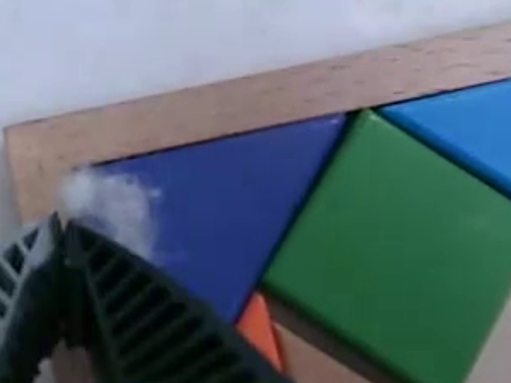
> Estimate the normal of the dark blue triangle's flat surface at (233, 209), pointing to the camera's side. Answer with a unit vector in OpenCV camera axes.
(0.26, -0.14, -0.96)
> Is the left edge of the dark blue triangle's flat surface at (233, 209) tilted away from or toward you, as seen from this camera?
Toward me.
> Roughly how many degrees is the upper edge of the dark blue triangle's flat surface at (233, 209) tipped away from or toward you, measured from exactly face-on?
Away from me by 7°.
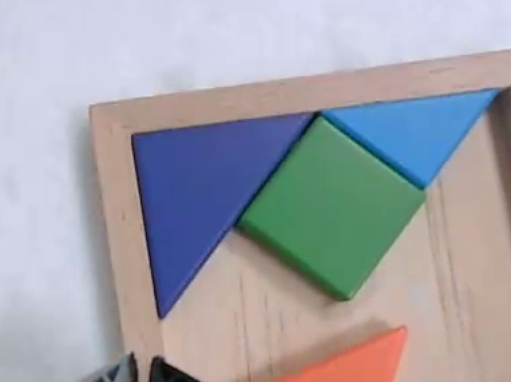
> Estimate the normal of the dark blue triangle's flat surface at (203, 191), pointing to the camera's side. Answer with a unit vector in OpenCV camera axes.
(0.16, -0.21, -0.96)
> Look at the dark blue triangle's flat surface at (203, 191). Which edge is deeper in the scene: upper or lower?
The upper edge.
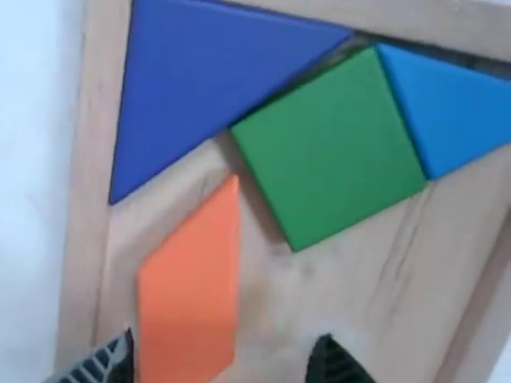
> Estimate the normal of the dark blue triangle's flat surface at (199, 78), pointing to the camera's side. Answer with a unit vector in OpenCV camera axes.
(0.11, 0.25, -0.96)
